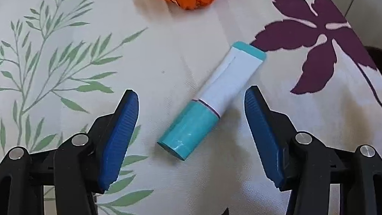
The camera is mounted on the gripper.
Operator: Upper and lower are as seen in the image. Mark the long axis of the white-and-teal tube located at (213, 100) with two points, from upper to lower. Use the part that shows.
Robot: (253, 44) and (170, 153)
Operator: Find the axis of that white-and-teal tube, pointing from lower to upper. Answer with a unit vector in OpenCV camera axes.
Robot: [0.56, -0.68, 0.47]
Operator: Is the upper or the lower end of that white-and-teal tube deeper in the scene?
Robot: upper
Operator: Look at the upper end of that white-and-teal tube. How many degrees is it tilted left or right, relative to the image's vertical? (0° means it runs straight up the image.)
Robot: 37° right
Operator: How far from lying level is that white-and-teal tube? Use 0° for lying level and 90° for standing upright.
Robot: 12°
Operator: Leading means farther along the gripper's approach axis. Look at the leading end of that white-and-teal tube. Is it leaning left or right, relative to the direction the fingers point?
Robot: right
